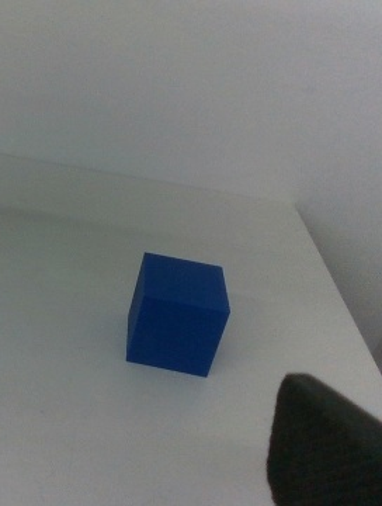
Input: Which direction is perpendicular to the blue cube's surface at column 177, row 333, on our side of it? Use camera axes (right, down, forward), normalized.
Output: (0.07, 0.55, -0.83)
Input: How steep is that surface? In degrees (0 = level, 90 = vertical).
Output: 86°.
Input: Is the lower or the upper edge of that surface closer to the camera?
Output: Upper.
